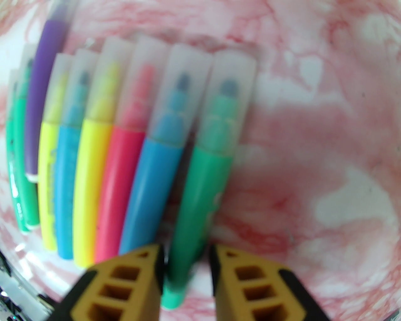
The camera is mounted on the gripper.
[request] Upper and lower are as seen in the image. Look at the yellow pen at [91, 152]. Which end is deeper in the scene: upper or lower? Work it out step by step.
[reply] Ends: lower [83, 267]; upper [121, 38]
Axis, upper to lower (right, down, forward): x=-0.29, y=0.94, z=0.20
Result: The lower end.
